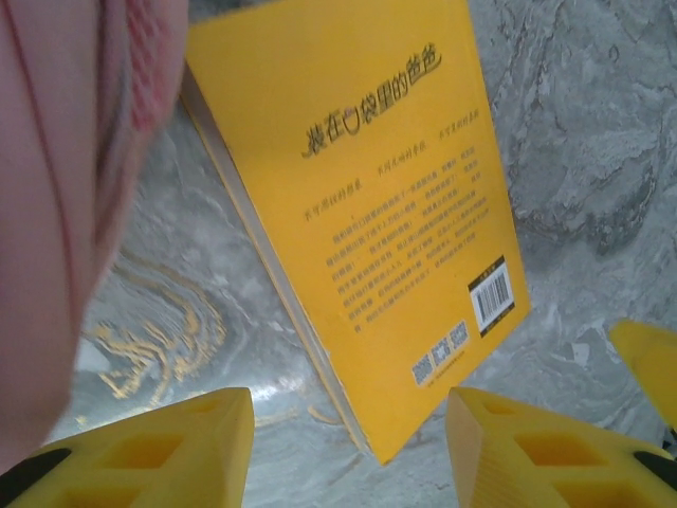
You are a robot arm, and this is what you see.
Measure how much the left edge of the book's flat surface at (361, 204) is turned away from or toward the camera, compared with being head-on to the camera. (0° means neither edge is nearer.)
36 deg toward the camera

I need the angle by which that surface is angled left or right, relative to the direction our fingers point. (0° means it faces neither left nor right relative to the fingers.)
35 deg right

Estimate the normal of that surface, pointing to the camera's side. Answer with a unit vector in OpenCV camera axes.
[0.55, 0.16, -0.82]

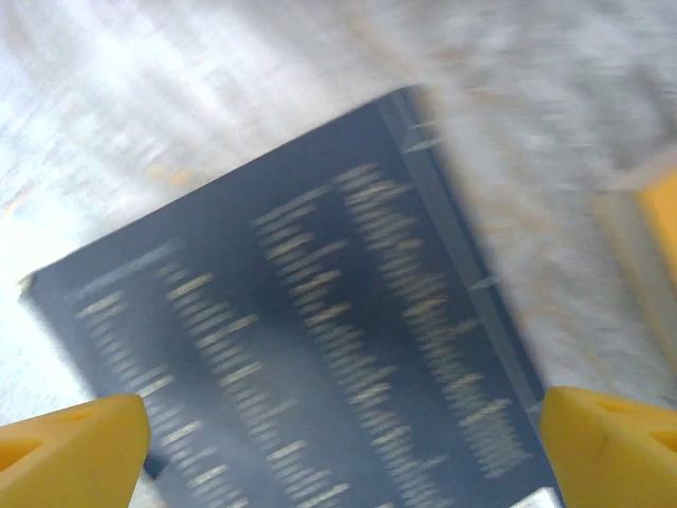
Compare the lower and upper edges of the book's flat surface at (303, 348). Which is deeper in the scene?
The lower edge

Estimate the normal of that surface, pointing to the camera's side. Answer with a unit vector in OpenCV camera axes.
[0.04, 0.14, -0.99]

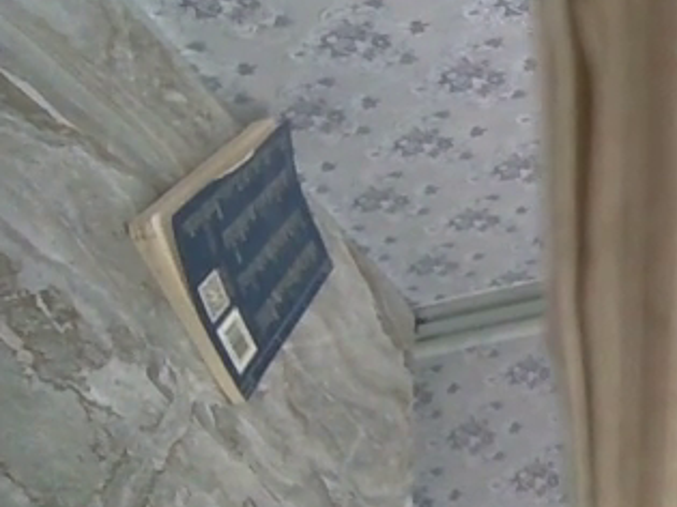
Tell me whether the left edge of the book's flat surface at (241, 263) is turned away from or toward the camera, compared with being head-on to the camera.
Toward the camera

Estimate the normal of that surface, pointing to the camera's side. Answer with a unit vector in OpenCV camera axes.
[0.91, -0.10, -0.40]

